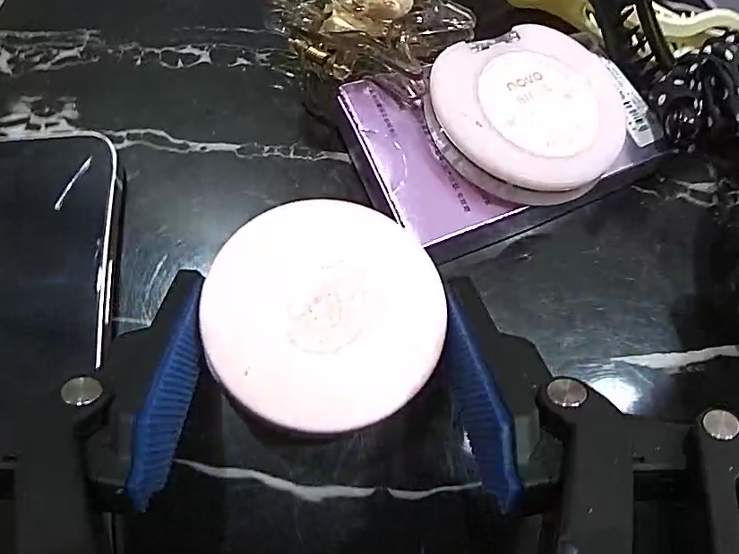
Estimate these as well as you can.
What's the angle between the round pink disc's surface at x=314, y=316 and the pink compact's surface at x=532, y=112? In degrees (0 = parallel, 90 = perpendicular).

4 degrees

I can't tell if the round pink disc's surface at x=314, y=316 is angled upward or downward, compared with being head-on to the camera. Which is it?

up

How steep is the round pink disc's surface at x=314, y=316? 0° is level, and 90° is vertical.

3 degrees

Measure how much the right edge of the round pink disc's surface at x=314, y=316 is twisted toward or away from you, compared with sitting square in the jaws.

1 degree toward

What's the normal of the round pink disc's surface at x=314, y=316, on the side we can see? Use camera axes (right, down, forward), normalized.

(0.08, -0.38, -0.92)

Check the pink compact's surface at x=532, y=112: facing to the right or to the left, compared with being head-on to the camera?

right

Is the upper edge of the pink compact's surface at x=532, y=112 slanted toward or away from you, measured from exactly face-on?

away

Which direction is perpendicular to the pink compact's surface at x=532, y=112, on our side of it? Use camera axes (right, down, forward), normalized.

(0.12, -0.33, -0.94)

